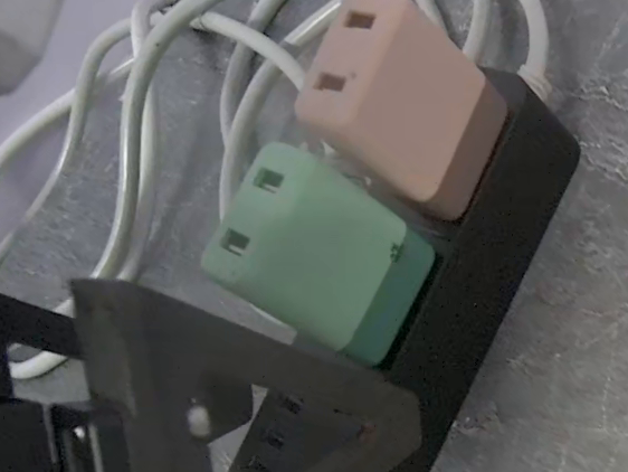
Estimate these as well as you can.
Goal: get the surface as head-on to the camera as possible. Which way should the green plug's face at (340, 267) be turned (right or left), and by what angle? turn it 30° left
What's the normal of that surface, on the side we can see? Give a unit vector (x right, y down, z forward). (0.46, 0.17, -0.87)
